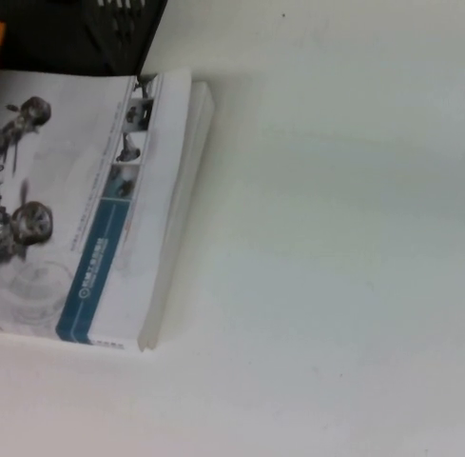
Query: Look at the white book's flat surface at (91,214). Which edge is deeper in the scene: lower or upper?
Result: The upper edge
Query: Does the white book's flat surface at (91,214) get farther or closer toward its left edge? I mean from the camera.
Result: Farther
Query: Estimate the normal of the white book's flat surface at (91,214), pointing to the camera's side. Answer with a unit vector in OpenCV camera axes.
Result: (-0.20, -0.39, -0.90)
